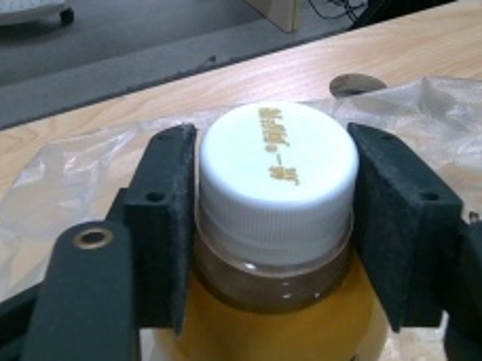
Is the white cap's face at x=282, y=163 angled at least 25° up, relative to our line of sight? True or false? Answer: true
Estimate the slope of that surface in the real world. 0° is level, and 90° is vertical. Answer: 3°
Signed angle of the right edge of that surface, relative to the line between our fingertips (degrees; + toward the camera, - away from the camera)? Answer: -2
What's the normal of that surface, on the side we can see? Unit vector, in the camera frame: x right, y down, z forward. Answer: (0.06, -0.72, -0.69)
